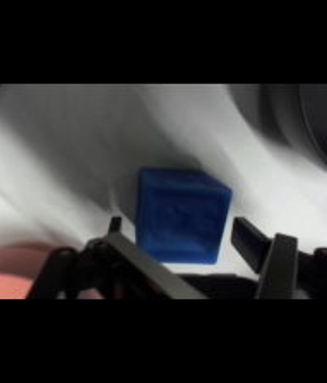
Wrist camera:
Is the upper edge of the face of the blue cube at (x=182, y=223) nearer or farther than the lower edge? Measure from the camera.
Nearer.
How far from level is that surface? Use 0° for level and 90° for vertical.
2°.
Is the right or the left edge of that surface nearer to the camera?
The left edge.
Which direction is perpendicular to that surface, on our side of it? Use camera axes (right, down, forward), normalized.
x=0.13, y=0.25, z=-0.96
